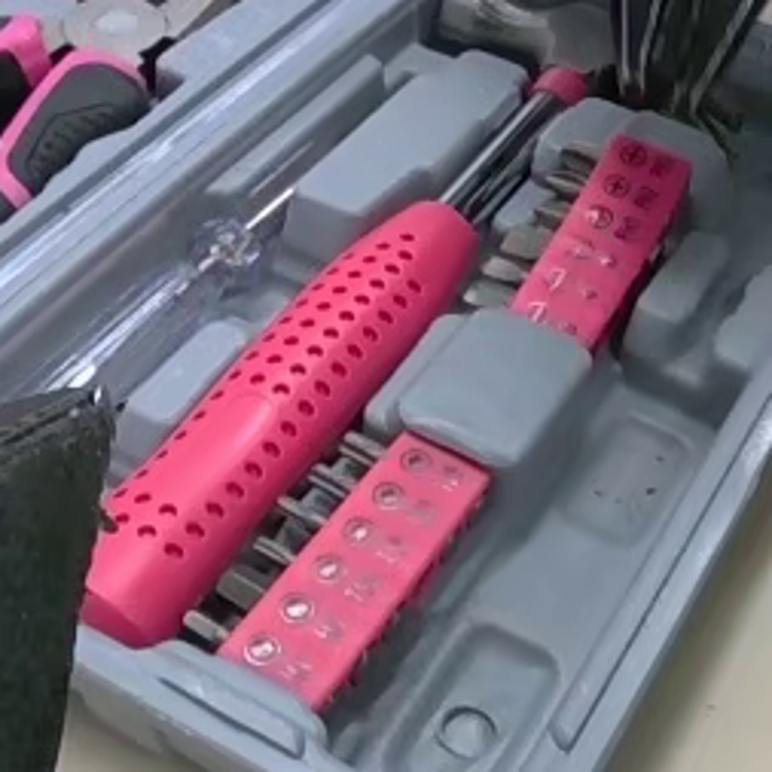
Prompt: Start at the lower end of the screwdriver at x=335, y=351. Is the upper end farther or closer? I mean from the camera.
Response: Farther

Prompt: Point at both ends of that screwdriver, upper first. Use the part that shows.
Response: x=579, y=73 and x=93, y=628

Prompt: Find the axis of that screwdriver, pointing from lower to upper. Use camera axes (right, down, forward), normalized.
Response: [0.48, -0.59, 0.65]

